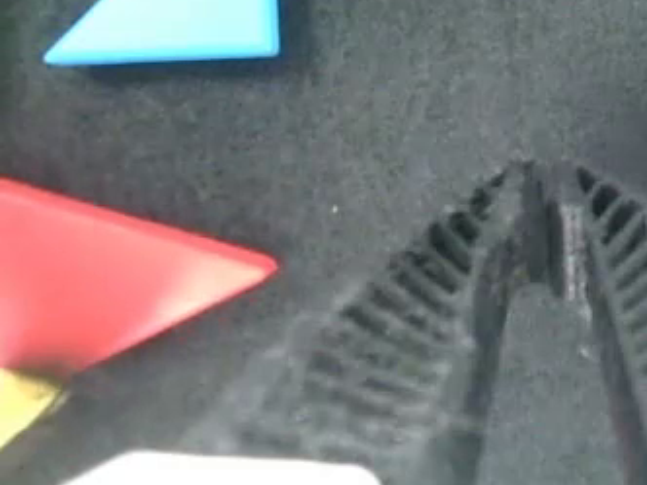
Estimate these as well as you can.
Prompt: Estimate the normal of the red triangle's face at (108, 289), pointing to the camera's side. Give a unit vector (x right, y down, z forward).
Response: x=-0.13, y=0.23, z=-0.97

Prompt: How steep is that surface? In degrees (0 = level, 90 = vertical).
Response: 3 deg

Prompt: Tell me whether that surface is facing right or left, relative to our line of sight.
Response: left

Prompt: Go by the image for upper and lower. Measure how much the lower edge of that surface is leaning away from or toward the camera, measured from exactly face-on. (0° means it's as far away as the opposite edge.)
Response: 16 deg away from the camera

